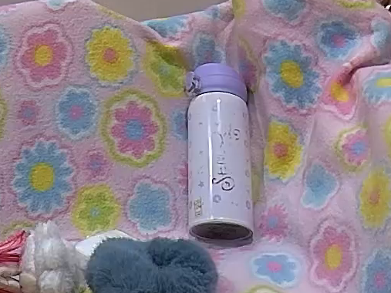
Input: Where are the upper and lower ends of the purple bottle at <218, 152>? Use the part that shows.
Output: <216, 62> and <217, 242>
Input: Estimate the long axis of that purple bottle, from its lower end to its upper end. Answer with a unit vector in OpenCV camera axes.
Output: (0.02, -0.89, 0.46)
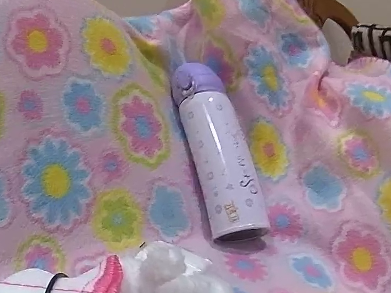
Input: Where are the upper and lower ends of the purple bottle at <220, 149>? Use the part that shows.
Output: <187, 62> and <243, 240>
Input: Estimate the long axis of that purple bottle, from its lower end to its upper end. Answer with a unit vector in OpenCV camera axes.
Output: (-0.23, -0.88, 0.42)
